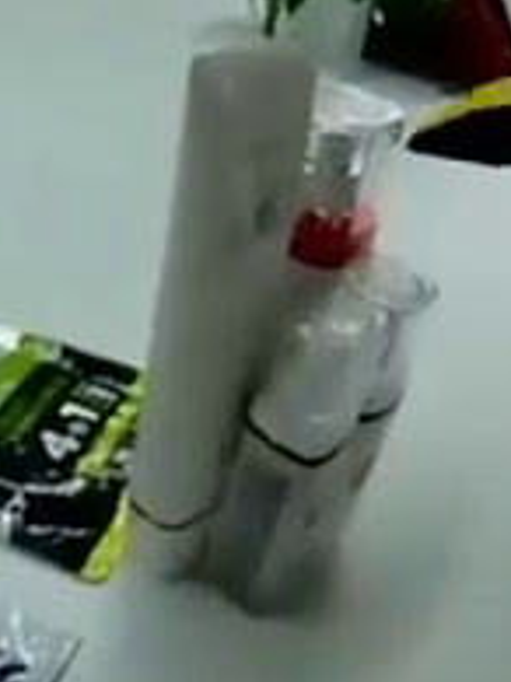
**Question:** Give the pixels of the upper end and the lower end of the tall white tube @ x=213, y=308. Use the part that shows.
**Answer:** x=267, y=44 and x=151, y=571

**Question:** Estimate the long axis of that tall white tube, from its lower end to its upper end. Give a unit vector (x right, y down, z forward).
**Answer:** x=0.22, y=-0.83, z=-0.51

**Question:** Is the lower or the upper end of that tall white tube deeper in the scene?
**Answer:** the lower end

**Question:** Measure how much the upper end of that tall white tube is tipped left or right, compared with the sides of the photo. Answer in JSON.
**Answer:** {"direction": "right", "degrees": 12}

